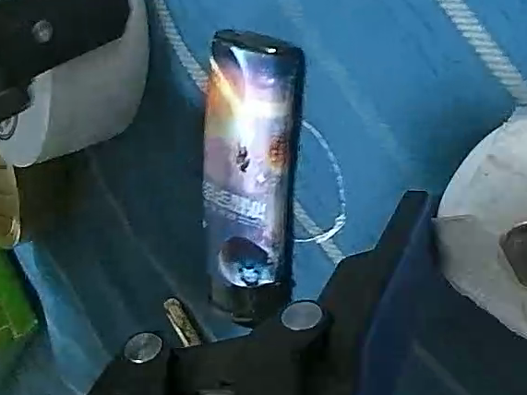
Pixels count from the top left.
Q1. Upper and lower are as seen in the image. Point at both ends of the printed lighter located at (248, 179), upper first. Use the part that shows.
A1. (258, 33) and (251, 325)

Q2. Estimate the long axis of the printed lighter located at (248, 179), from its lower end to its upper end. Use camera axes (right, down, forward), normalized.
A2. [0.05, -0.91, -0.41]

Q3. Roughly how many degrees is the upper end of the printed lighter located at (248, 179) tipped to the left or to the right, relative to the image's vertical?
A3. right by 1°

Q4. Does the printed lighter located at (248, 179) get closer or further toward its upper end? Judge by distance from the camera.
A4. closer

